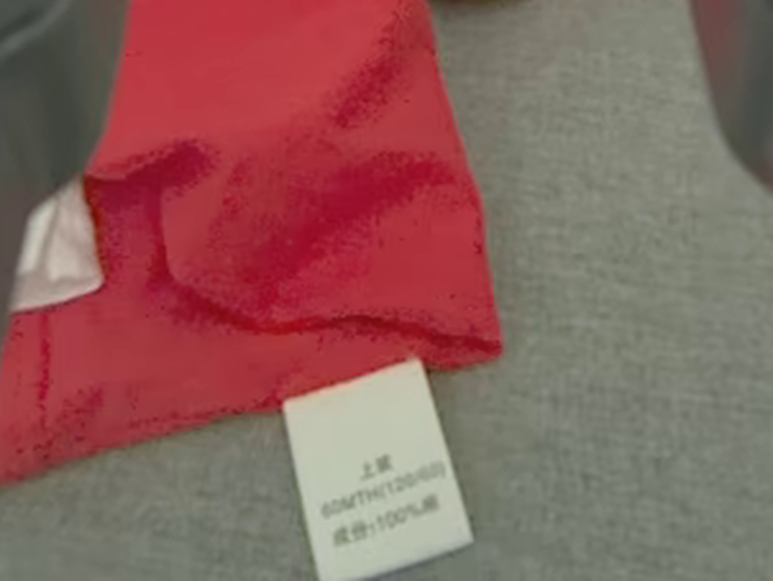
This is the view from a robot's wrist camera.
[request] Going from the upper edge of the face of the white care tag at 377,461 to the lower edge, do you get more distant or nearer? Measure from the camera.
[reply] nearer
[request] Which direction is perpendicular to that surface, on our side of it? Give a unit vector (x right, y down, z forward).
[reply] (-0.05, -0.49, -0.87)
